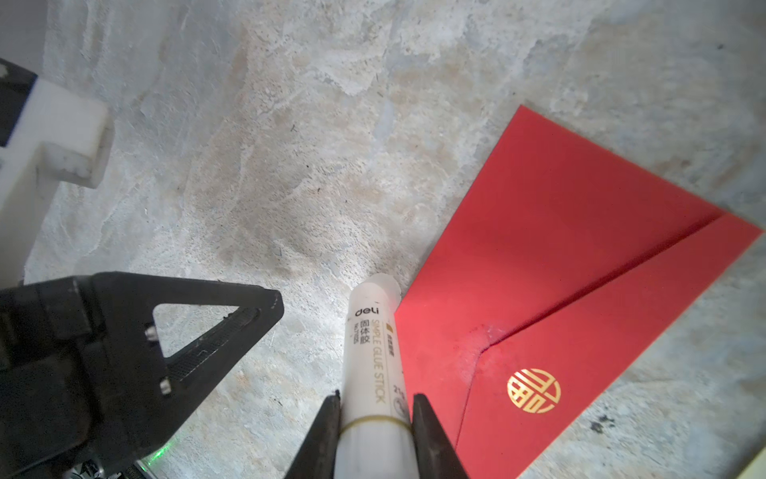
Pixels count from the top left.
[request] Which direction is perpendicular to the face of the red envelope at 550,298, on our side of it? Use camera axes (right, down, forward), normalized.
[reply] (-0.28, 0.08, -0.96)
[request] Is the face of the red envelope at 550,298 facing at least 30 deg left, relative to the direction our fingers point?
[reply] no
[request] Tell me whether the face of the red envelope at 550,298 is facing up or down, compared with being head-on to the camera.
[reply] down
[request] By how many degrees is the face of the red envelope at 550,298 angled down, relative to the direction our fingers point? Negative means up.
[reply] -18
